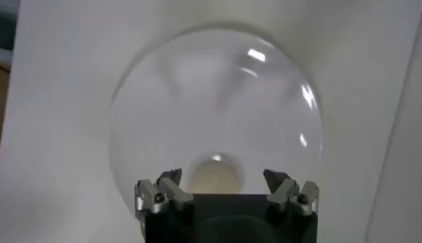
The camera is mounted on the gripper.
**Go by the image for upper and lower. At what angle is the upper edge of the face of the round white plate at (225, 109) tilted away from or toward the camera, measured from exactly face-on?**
4° toward

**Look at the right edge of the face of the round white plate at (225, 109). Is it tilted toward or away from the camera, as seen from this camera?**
Away

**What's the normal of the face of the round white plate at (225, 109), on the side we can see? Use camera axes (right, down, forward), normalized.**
[0.13, 0.12, -0.98]

